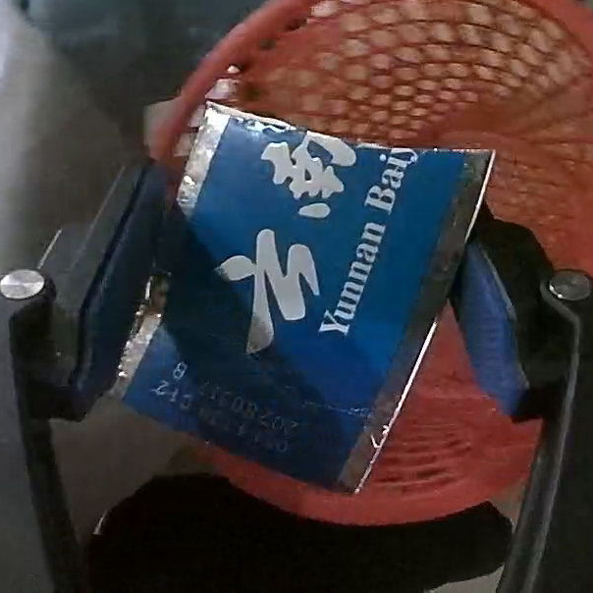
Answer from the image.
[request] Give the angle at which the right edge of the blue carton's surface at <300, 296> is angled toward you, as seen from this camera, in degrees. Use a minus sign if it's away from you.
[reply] 15
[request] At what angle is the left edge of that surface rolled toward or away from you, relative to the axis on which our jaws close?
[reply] Away by 17°.
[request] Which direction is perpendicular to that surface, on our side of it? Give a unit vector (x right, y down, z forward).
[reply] [-0.27, 0.05, -0.96]
